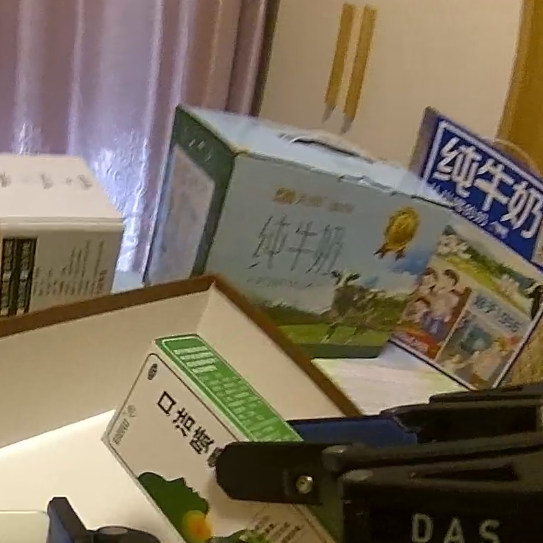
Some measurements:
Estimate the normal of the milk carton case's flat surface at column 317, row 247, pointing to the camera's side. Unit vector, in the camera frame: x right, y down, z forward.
(0.44, 0.56, -0.70)

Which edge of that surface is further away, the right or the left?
Right.

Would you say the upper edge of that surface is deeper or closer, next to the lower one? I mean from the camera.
Closer.

